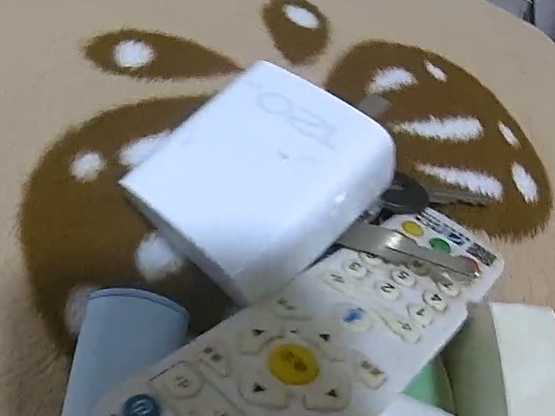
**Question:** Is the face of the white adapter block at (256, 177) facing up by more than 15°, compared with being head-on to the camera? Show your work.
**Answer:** Normal (right, down, forward): [-0.10, -0.48, -0.87]
Result: yes

